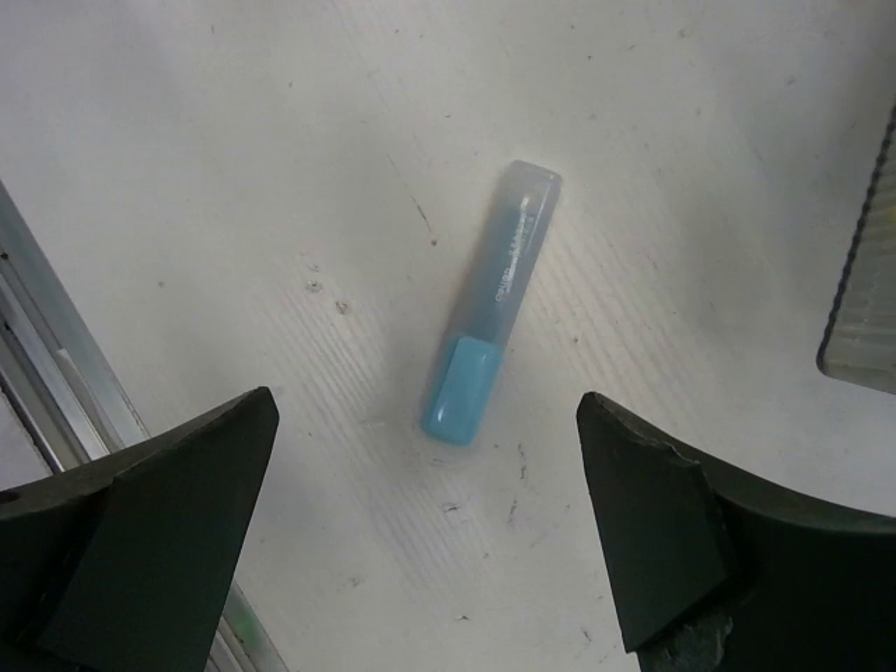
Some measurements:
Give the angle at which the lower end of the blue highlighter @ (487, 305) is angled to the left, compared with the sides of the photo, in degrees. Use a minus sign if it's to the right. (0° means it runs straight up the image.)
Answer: 18
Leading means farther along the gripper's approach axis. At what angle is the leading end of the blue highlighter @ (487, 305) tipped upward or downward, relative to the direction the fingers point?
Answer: up by 43 deg
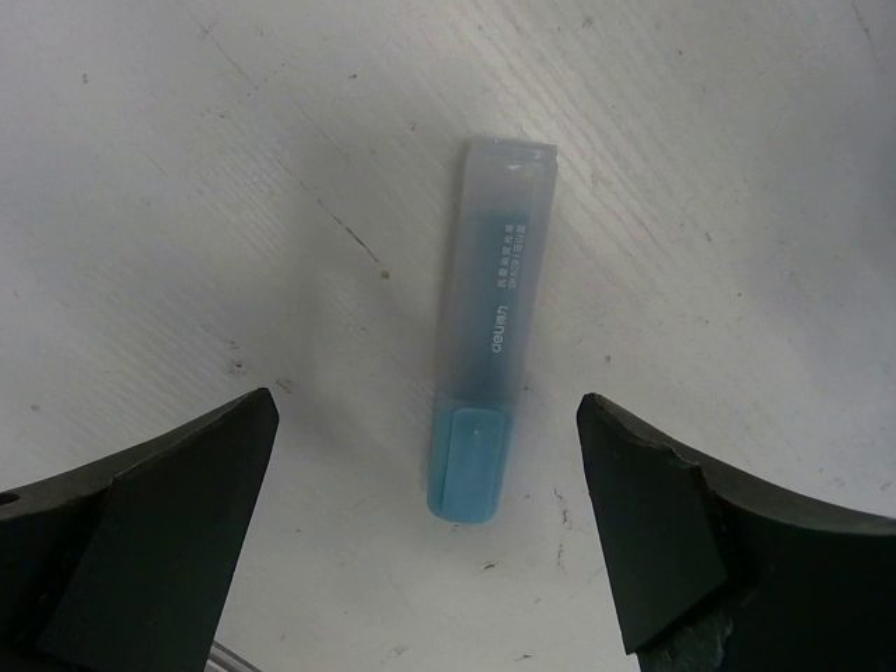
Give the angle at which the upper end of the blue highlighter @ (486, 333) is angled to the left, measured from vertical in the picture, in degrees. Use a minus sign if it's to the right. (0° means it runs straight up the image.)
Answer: -8
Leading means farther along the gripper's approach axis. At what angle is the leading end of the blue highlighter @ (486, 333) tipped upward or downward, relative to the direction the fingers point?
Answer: up by 57 deg
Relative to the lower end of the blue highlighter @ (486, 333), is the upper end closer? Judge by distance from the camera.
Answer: yep
